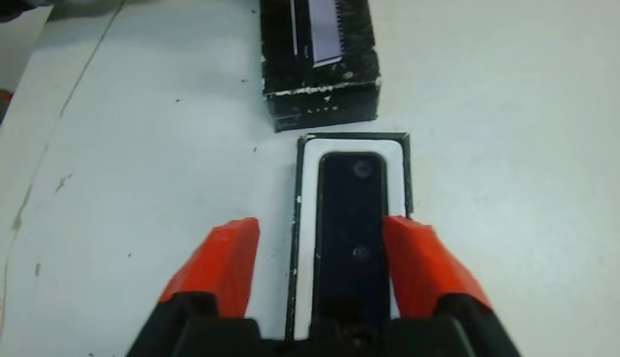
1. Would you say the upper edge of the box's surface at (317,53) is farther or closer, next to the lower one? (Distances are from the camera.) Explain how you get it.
Normal (right, down, forward): (-0.11, -0.44, -0.89)
Result: farther
